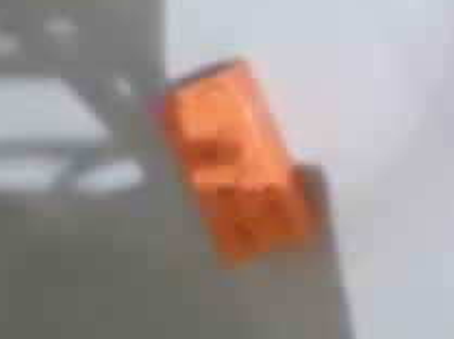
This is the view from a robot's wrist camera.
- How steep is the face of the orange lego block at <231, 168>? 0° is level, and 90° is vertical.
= 2°
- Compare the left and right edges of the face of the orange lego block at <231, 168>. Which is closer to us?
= Right
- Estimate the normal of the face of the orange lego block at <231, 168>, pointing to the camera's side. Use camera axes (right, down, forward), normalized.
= x=-0.31, y=0.17, z=-0.94
